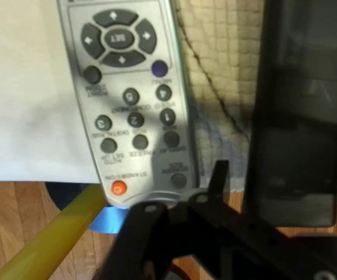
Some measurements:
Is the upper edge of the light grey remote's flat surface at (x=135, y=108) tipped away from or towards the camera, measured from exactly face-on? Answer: towards
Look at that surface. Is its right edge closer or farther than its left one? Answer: closer
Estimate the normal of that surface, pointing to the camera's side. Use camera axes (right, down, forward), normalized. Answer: [-0.16, 0.25, -0.95]
